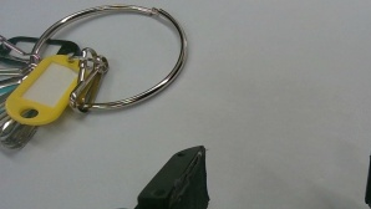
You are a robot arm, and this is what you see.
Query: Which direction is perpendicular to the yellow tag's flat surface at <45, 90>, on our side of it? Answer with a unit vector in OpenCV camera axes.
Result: x=0.16, y=-0.62, z=-0.77
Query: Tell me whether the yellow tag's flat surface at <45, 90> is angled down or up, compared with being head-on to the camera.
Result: Up.
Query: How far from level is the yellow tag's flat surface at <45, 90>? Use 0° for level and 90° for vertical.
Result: 22°.
